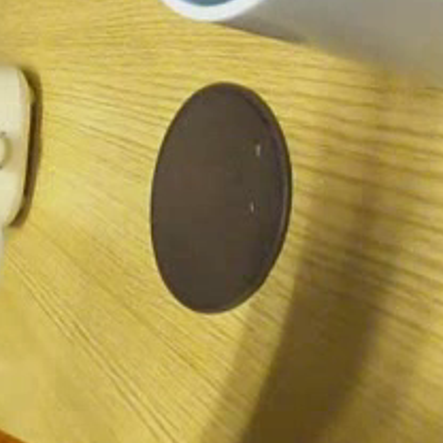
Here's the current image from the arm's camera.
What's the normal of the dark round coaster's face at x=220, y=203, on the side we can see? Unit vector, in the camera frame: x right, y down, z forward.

[-0.83, -0.05, -0.56]

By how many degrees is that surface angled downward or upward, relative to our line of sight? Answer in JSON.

{"direction": "up", "degrees": 6}

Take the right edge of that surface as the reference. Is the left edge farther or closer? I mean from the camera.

farther

